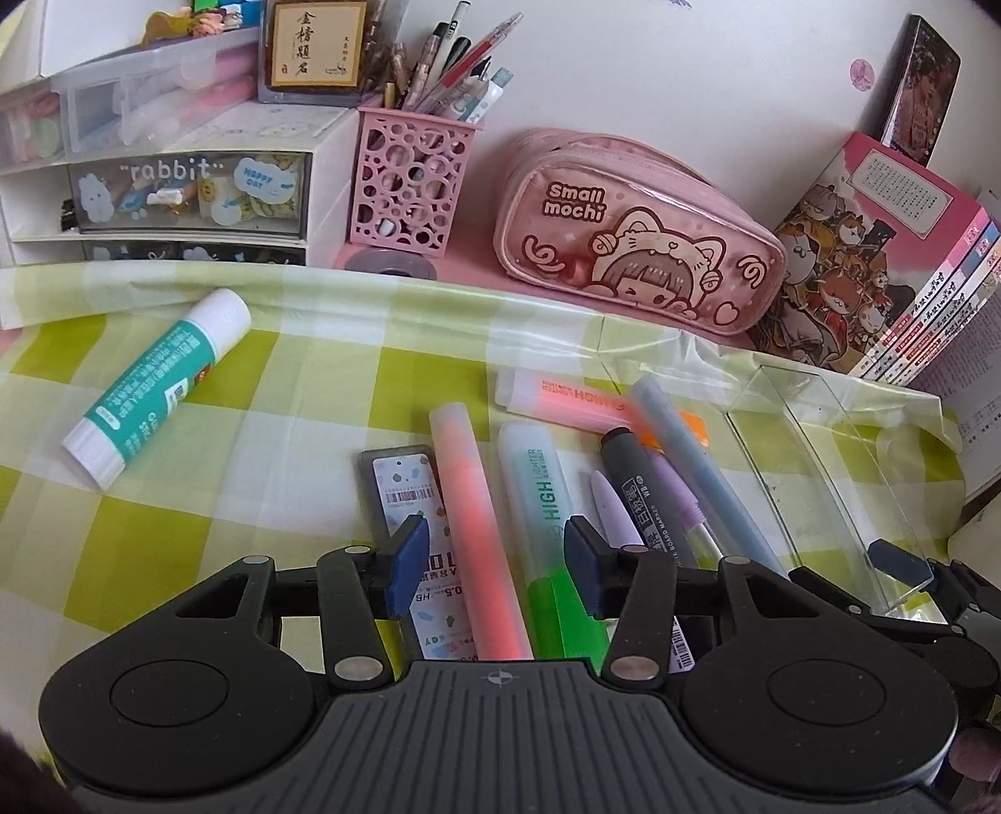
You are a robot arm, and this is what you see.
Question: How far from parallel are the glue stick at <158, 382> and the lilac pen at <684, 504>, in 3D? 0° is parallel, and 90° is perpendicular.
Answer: 43°

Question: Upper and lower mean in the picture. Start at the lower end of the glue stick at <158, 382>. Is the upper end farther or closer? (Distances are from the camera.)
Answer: Farther

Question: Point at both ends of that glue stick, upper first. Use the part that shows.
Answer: <240, 299> and <85, 474>

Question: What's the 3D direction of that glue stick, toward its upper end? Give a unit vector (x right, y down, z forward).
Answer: (0.25, -0.68, 0.69)

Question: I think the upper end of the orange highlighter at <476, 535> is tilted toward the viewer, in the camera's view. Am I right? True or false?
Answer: False

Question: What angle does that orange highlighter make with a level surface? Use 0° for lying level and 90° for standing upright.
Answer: 3°

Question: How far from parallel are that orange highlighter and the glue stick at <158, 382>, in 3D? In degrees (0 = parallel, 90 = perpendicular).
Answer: 28°

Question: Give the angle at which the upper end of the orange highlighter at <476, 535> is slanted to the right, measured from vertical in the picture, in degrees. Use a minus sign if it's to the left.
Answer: -13

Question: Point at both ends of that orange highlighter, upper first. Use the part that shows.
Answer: <446, 404> and <508, 665>

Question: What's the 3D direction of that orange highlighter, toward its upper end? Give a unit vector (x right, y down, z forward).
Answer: (-0.23, -0.71, 0.66)

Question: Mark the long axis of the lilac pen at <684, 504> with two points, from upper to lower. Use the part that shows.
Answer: <651, 446> and <715, 563>

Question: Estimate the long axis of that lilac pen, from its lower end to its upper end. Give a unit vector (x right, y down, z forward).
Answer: (-0.42, -0.82, 0.40)

